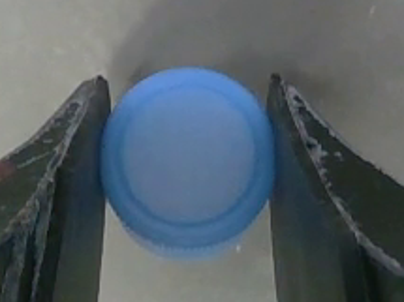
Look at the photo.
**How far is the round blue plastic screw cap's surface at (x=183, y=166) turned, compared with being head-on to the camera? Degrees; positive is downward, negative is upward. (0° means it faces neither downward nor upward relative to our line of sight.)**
-10

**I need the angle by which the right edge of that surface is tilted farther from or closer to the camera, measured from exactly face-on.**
0 degrees.

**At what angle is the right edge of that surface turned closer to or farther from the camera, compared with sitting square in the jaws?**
1 degree farther from the camera.

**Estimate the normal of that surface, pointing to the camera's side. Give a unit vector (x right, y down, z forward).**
[0.02, -0.19, -0.98]

